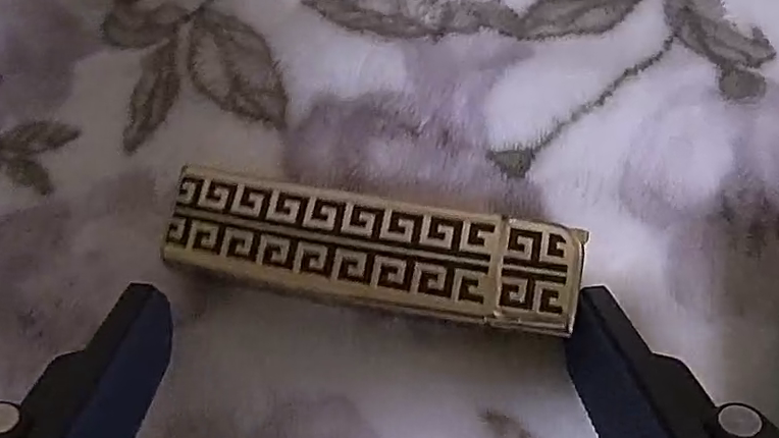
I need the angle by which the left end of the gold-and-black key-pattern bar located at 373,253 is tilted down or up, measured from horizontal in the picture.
Up by 11°
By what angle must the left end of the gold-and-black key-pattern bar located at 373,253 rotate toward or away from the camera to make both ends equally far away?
Turn it toward the camera by 9°
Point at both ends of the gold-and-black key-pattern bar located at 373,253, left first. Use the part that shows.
169,209 and 579,288
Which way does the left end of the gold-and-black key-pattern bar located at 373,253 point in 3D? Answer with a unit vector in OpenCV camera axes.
[-0.97, -0.18, 0.13]
